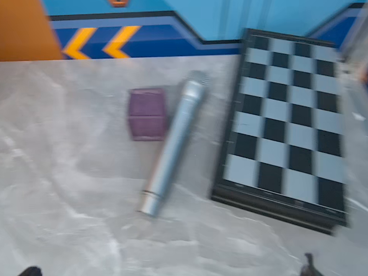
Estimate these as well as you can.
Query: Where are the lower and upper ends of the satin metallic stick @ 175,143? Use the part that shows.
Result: 148,215 and 201,71
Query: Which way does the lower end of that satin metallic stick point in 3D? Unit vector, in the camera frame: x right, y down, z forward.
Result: x=-0.31, y=0.82, z=-0.48
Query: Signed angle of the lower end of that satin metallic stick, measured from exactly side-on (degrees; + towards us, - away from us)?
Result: 29
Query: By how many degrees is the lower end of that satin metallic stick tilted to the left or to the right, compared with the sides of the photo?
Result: To the left by 20 degrees.
